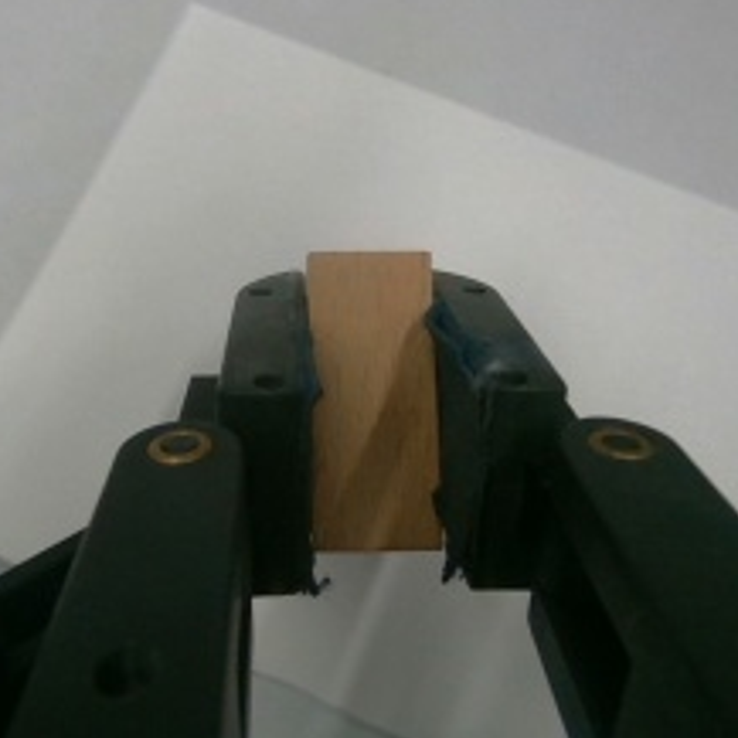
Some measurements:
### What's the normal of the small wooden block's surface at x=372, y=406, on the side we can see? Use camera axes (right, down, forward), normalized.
(0.08, -0.03, -1.00)

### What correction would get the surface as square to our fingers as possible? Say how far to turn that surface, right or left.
turn it 1° left

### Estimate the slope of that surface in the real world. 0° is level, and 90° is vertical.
11°

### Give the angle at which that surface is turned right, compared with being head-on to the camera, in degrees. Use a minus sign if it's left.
5

